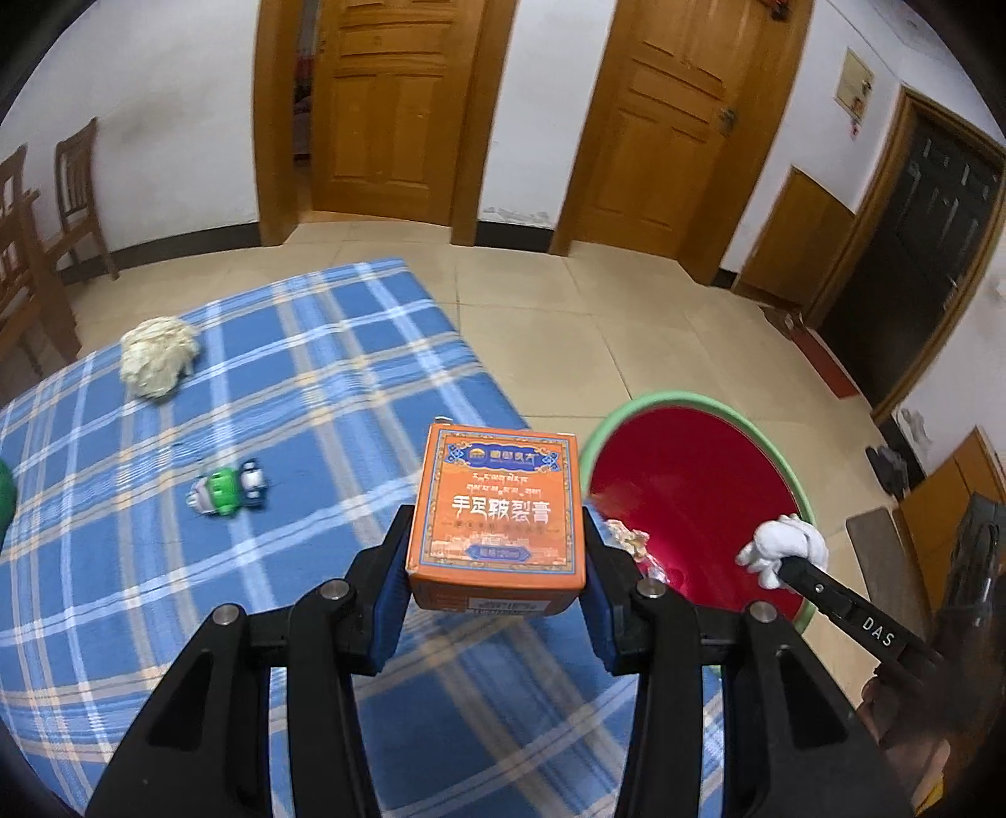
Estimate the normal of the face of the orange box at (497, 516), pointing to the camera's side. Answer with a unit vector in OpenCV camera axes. (0.09, -0.60, -0.79)
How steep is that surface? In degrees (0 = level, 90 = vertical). 6°
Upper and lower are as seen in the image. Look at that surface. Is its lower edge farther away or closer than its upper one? closer
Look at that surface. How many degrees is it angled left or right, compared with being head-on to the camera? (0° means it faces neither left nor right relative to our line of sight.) 4° right
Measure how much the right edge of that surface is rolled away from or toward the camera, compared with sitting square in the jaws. 4° away from the camera
